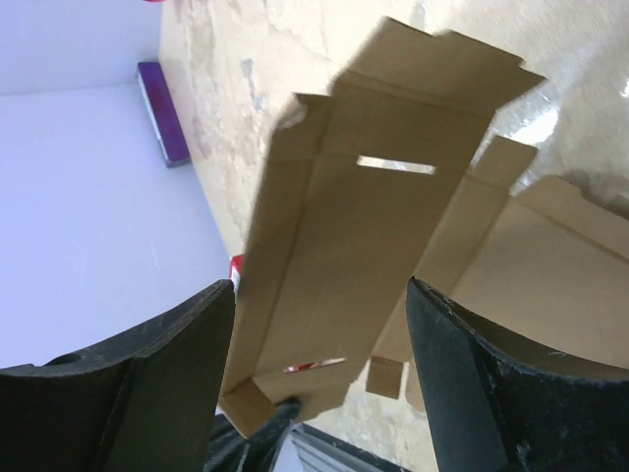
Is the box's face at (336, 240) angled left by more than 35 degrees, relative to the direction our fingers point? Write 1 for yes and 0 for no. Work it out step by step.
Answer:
Normal (right, down, forward): x=0.38, y=0.57, z=-0.73
Fingers: x=0.01, y=-0.76, z=0.65
Result: 0
